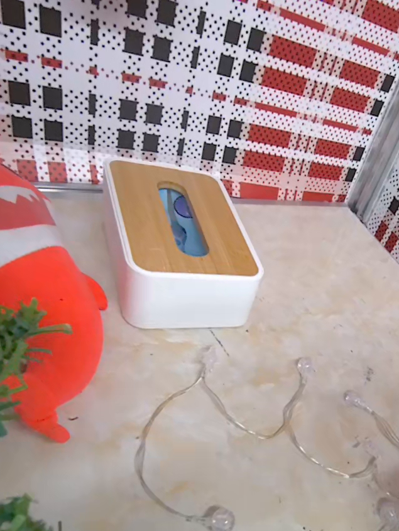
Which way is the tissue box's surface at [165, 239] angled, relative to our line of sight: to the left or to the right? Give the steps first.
Normal (right, down, forward): [0.21, -0.79, -0.58]
Result: right
